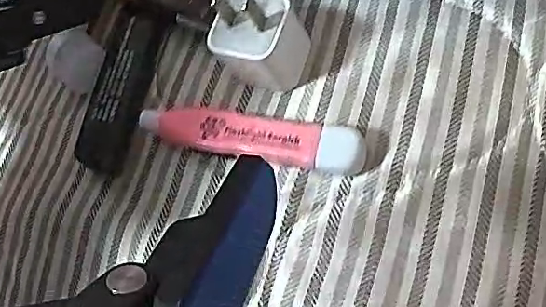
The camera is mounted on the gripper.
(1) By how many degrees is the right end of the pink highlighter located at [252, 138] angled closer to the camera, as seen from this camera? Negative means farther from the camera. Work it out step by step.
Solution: Ends: right [366, 155]; left [139, 118]
Axis, left to right (right, down, forward): [0.90, 0.14, -0.41]
Result: 28
